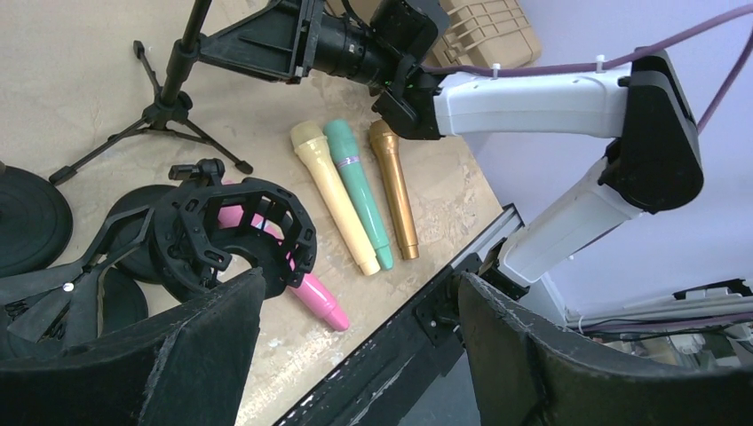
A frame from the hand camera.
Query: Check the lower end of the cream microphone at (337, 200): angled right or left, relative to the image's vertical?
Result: Right
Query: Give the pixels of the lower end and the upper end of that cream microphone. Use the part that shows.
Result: (373, 273) and (300, 123)
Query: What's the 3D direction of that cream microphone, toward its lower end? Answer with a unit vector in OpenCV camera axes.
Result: [0.43, 0.90, 0.07]
